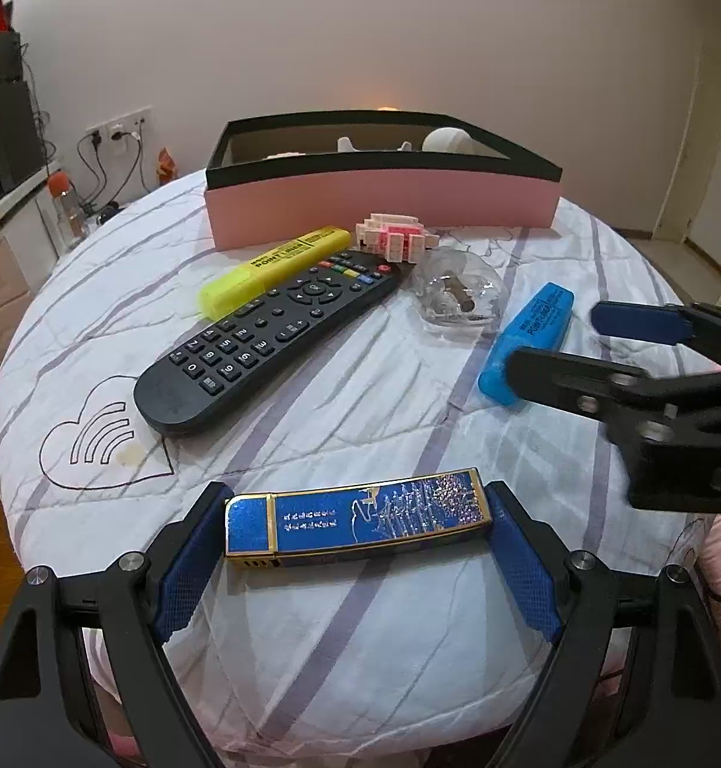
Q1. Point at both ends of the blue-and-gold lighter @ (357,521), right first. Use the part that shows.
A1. (490,498) and (223,532)

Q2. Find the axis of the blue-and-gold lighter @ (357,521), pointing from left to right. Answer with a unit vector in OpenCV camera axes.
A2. x=0.99, y=-0.10, z=0.12

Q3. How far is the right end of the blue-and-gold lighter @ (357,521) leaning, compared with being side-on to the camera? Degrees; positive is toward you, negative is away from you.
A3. -4

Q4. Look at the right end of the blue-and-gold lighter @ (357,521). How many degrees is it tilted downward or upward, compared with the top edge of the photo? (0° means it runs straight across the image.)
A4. 7° upward

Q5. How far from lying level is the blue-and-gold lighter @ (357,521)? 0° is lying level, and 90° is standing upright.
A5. 0°

